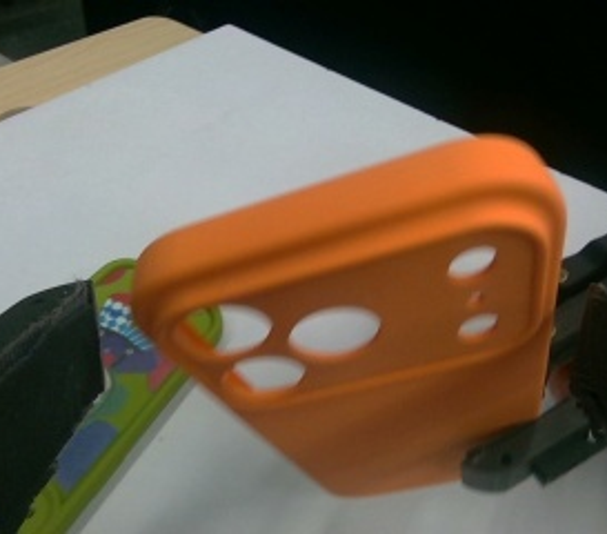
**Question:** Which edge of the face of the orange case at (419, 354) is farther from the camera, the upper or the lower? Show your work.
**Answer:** Normal (right, down, forward): (0.13, 0.77, -0.63)
Result: lower

